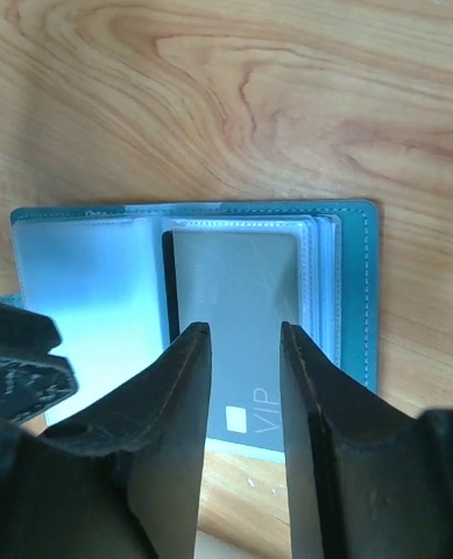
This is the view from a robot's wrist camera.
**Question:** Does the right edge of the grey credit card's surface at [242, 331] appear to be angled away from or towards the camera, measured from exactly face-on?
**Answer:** Towards.

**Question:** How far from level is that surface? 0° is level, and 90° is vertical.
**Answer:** 4°.

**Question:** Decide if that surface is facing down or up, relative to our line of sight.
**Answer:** Down.

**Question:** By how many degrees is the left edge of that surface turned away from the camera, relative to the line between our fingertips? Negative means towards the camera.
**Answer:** 20

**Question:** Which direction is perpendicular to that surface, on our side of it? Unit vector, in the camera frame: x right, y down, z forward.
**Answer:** x=-0.39, y=0.20, z=-0.90

